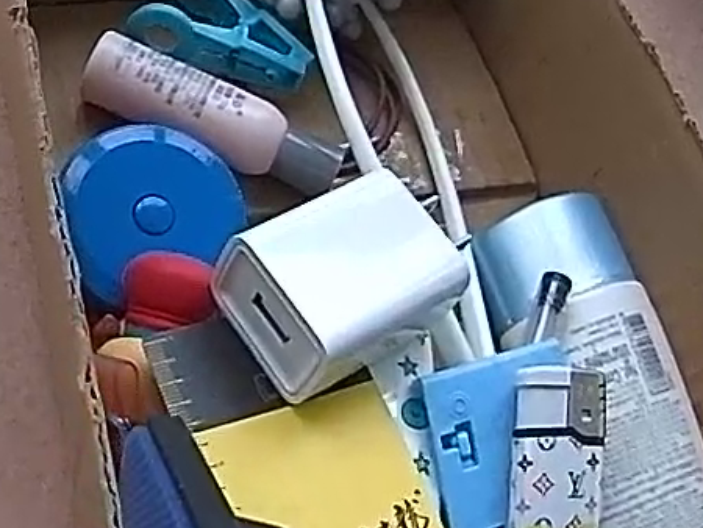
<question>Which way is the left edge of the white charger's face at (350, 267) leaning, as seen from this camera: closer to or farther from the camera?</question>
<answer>closer to the camera</answer>
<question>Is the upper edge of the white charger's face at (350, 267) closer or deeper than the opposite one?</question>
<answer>deeper</answer>
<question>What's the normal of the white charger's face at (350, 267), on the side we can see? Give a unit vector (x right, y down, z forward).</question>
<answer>(0.40, -0.54, -0.74)</answer>
